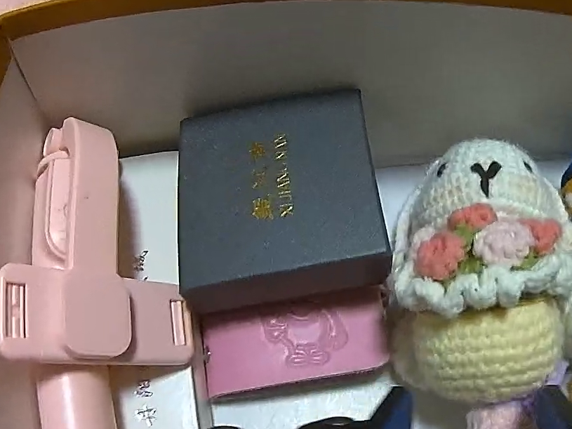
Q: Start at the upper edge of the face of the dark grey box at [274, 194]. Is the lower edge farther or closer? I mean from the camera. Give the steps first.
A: Normal (right, down, forward): (-0.14, -0.42, -0.89)
Result: Closer
